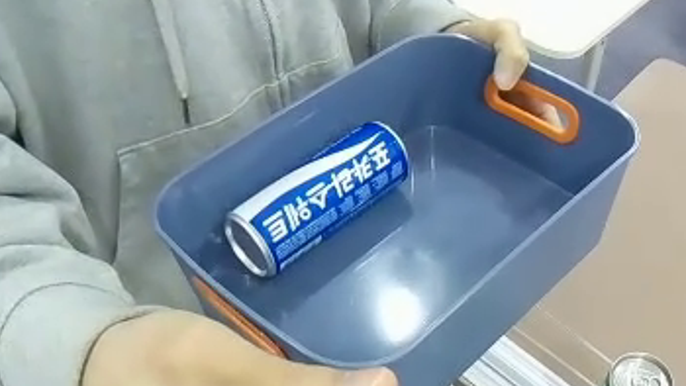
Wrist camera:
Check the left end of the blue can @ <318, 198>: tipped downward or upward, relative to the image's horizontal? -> downward
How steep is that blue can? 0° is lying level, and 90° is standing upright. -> 5 degrees
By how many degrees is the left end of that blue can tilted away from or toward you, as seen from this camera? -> 28 degrees toward me
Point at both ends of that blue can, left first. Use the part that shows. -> <235, 255> and <402, 143>
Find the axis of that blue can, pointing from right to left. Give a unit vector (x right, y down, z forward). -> (-0.72, 0.49, -0.49)
